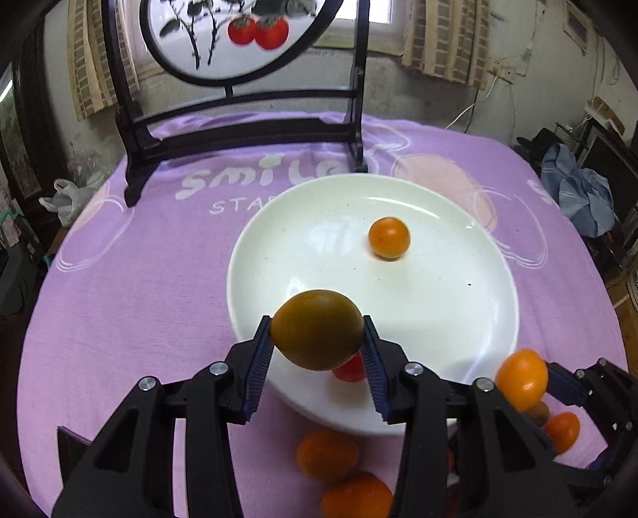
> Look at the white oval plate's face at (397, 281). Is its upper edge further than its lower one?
Yes
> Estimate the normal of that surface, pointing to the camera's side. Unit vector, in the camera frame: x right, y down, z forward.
[0.02, -0.58, -0.81]
